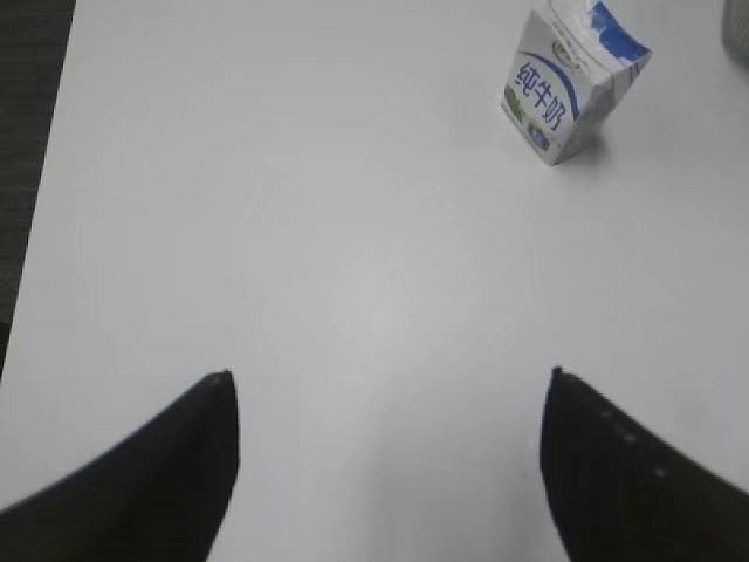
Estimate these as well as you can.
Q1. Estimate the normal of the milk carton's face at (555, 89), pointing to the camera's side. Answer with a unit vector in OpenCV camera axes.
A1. (-0.85, 0.50, -0.14)

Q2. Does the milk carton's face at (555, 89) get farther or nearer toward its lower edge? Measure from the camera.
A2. farther

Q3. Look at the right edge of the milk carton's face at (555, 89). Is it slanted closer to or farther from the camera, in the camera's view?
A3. closer

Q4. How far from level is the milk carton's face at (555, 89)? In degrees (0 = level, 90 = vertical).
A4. 86 degrees

